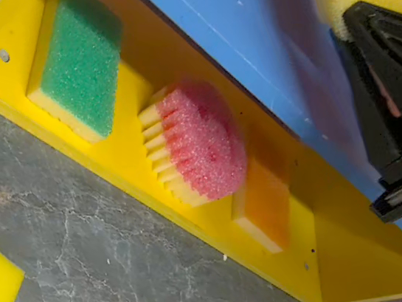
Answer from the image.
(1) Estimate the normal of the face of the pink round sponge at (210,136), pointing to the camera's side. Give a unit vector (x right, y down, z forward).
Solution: x=0.81, y=-0.33, z=-0.49
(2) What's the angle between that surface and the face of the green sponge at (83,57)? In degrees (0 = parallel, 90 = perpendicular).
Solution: 1°
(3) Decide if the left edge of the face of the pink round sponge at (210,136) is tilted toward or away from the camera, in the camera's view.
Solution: Toward
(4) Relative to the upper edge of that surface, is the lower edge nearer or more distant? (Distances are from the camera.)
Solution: Nearer
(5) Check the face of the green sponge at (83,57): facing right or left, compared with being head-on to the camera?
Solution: Right
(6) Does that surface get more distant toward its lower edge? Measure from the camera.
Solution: No
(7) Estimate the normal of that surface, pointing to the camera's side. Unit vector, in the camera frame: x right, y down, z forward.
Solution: x=0.80, y=-0.35, z=-0.49
